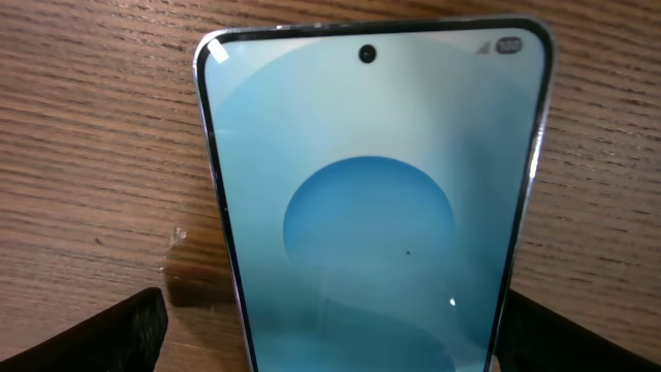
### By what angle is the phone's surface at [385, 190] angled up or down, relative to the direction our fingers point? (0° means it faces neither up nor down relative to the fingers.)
up by 6°

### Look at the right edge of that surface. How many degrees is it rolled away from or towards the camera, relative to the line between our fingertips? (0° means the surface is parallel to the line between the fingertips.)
towards by 2°

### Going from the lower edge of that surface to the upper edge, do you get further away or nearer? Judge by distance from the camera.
nearer

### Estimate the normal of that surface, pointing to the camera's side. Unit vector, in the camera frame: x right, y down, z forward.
[-0.04, 0.35, -0.94]

